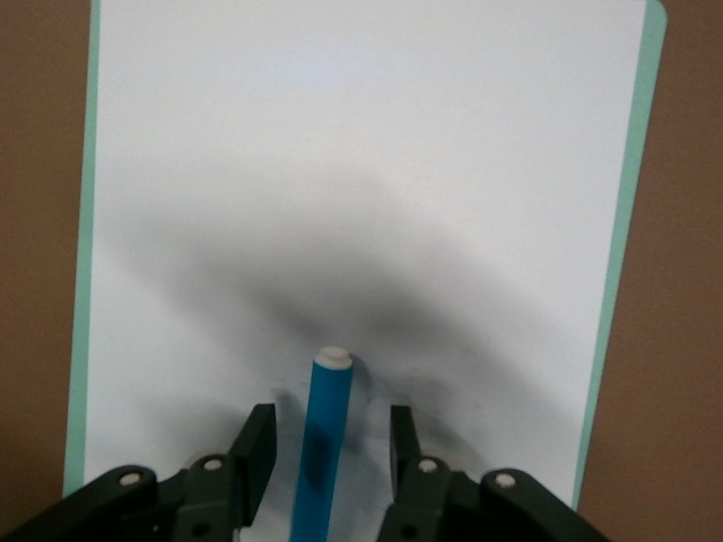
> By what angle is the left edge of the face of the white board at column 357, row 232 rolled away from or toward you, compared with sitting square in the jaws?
2 degrees away
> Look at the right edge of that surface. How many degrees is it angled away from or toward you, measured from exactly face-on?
3 degrees toward
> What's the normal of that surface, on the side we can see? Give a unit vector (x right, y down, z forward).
[-0.04, 0.08, -1.00]
